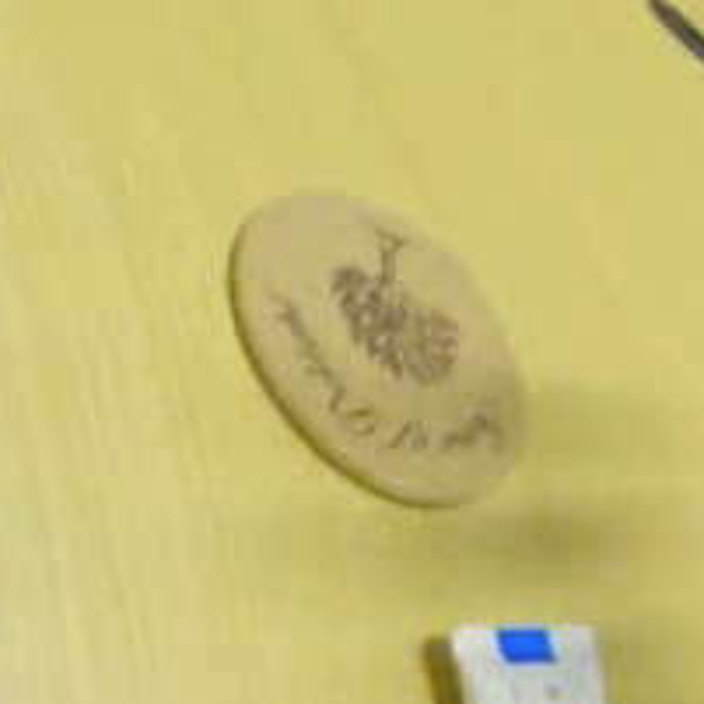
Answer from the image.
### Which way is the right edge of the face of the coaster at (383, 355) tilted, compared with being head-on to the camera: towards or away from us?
Away from us.

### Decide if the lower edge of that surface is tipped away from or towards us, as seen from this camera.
Towards us.

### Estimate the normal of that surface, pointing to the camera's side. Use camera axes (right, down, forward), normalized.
(0.59, -0.48, -0.65)

